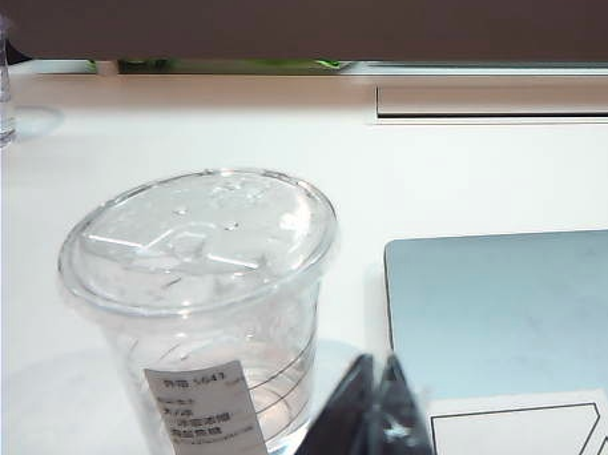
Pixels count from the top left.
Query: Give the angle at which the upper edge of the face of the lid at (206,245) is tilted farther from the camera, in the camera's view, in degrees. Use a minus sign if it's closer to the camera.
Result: 47
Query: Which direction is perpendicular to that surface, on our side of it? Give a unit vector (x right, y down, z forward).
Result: x=-0.03, y=-0.74, z=-0.67
